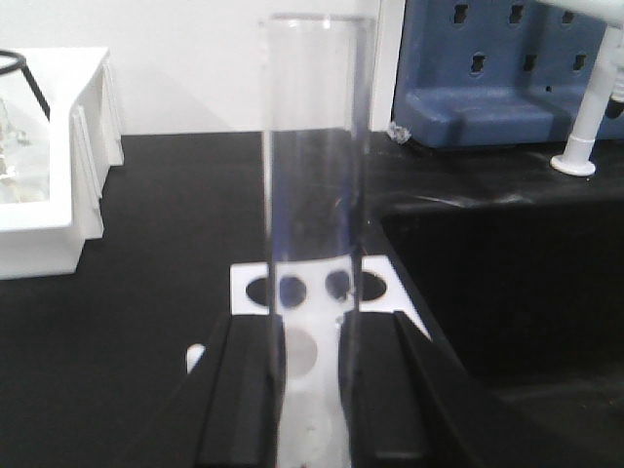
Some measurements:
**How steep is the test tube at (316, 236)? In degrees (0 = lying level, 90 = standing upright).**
80 degrees

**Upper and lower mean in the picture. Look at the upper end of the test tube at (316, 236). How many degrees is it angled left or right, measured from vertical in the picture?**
left by 1 degree

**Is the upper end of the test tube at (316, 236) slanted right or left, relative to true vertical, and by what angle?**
left by 3 degrees

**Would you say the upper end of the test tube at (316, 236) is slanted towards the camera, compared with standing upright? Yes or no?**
no

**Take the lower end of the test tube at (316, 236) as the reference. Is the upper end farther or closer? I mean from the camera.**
closer

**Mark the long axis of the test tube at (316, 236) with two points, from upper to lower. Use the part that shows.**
(311, 14) and (322, 467)

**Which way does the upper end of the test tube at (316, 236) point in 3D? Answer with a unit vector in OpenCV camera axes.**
[-0.03, -0.92, -0.40]

